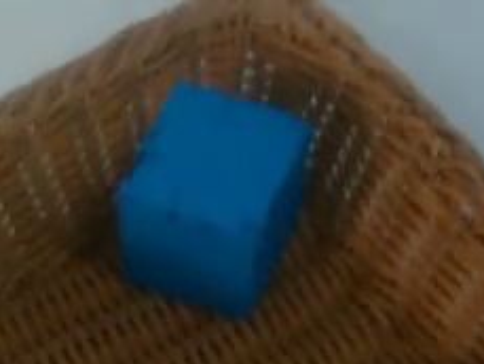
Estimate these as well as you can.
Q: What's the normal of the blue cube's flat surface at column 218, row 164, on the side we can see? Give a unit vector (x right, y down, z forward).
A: [0.05, -0.61, -0.79]
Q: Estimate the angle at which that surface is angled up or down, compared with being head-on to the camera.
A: 38 degrees up
